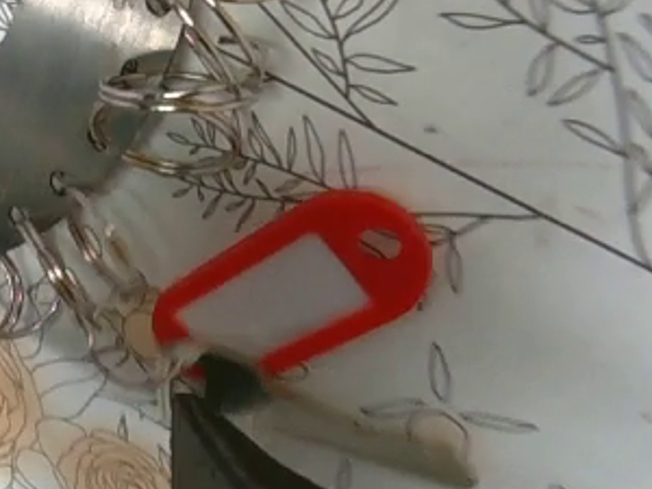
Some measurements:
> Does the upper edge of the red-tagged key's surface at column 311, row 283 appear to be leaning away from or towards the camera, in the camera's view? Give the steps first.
Normal (right, down, forward): (-0.31, 0.37, -0.88)
Result: Towards the camera.
